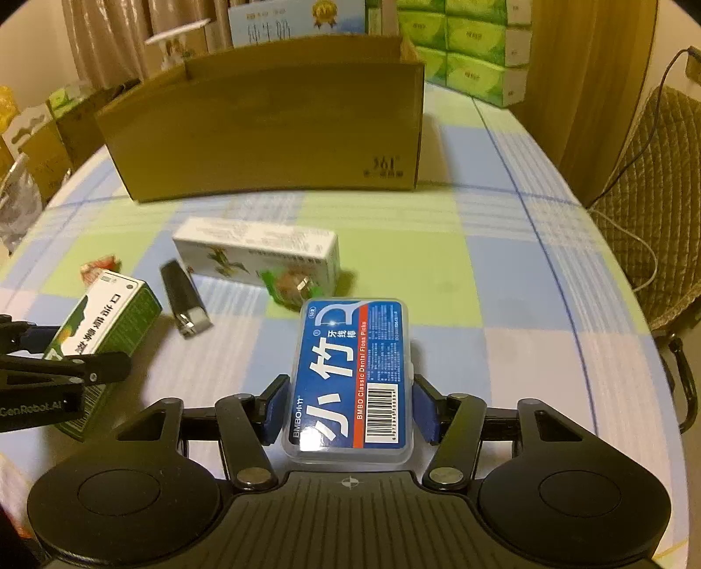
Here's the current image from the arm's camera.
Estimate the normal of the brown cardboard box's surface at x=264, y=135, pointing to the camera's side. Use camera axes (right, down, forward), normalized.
(-0.08, 0.78, -0.62)
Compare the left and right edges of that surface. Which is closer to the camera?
Right
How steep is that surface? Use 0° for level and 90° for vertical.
88 degrees
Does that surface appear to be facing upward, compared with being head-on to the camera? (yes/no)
No
